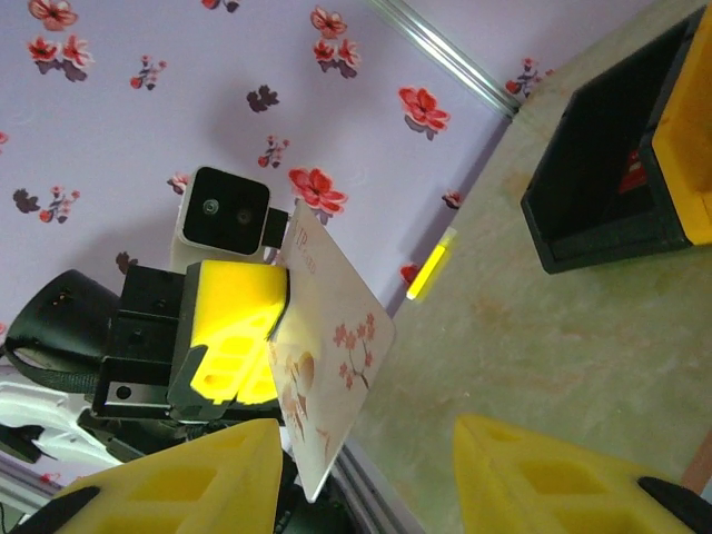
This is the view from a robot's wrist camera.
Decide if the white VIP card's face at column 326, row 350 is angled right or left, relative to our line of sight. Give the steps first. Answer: Normal (right, down, forward): x=-0.85, y=-0.22, z=-0.47
Result: Left
